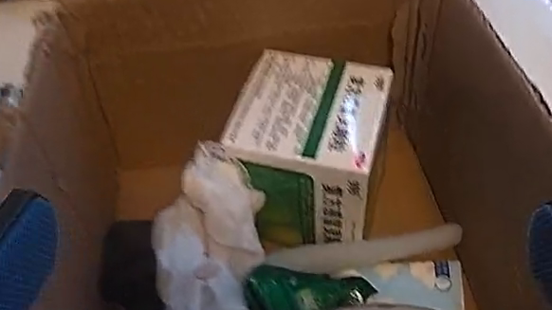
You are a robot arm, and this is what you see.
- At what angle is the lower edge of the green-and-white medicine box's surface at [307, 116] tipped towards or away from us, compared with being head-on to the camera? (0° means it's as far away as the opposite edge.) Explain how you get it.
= Normal (right, down, forward): [-0.06, -0.61, -0.79]
Result: 42 degrees towards us
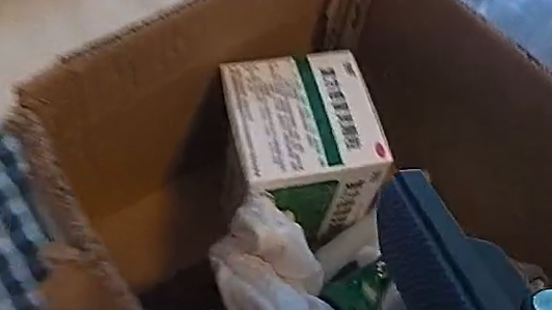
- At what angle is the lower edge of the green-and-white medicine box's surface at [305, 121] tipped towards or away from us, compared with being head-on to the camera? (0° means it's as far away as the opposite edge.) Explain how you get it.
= Normal (right, down, forward): [0.14, -0.52, -0.84]
Result: 35 degrees towards us
